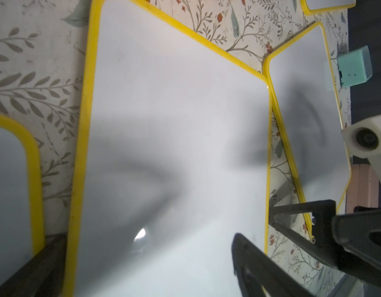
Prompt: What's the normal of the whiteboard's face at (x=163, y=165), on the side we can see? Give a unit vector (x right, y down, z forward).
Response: (0.67, 0.00, -0.74)

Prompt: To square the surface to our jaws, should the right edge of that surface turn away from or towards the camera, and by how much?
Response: Turn it towards the camera by 28 degrees

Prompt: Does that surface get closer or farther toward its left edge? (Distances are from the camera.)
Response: Closer

